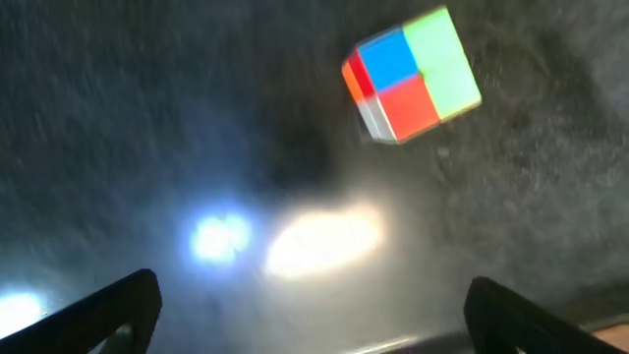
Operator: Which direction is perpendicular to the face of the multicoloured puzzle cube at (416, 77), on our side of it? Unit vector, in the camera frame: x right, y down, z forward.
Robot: (0.05, 0.12, -0.99)
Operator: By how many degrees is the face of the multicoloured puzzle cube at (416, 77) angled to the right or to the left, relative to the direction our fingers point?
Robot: to the right by 3 degrees
